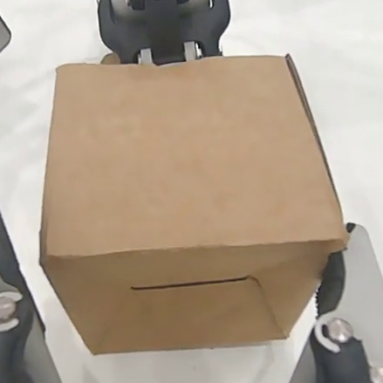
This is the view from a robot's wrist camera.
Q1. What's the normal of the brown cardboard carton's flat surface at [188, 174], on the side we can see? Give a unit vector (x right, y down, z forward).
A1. [0.07, -0.63, -0.77]

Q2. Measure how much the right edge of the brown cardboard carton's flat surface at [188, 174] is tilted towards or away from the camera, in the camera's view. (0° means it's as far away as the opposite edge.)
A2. away by 5 deg

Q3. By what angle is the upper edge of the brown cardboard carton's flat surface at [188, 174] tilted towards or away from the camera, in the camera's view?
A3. away by 42 deg

